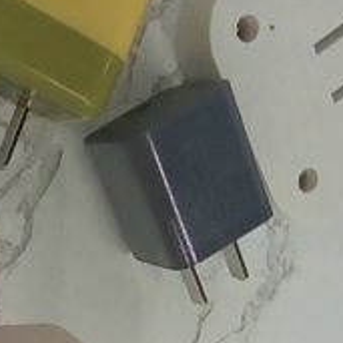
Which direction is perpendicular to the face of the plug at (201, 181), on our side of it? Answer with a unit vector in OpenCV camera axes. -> [0.45, 0.03, -0.89]
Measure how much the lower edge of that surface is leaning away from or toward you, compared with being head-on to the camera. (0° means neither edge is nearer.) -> 3° away from me.
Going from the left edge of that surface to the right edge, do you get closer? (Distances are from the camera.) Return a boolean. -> False
